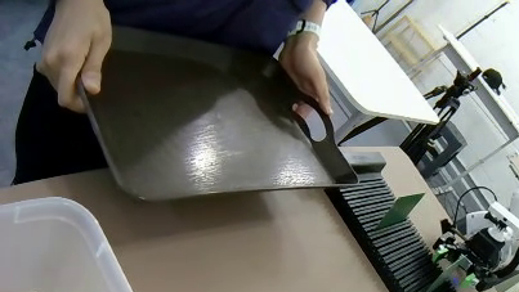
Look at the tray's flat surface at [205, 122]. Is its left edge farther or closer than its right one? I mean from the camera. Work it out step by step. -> Normal (right, down, forward): [0.60, -0.61, -0.52]
Result: closer
